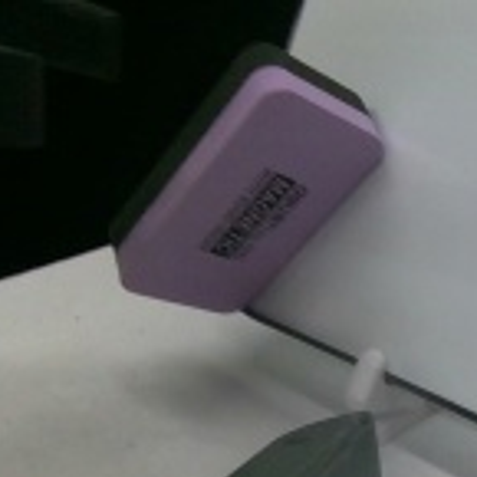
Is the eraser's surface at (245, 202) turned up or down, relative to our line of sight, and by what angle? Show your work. Normal (right, down, forward): x=0.09, y=0.66, z=-0.75
Result: 39 deg down
